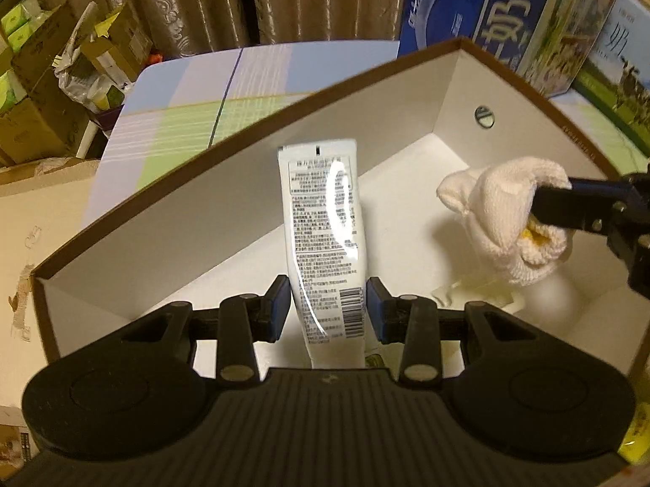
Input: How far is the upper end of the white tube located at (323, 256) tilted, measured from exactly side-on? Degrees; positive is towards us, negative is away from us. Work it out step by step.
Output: Ends: upper (312, 142); lower (336, 370)
Axis, lower to upper (right, down, forward): [-0.10, -0.99, 0.04]
Result: 0
